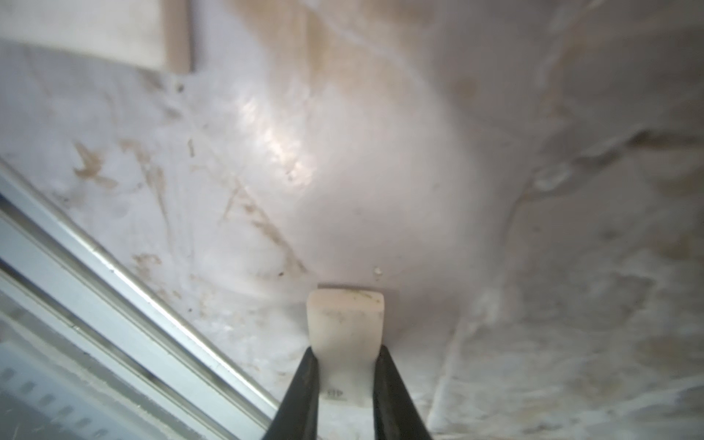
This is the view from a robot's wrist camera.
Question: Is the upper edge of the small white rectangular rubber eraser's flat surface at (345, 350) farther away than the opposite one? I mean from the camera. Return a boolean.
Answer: False

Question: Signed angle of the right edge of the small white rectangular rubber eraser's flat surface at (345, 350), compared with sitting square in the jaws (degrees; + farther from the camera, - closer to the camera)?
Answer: -5

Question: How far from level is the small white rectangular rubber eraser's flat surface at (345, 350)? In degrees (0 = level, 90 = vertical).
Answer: 8°

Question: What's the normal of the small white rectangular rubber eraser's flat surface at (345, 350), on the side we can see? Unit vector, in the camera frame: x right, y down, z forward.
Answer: x=-0.08, y=0.29, z=-0.95

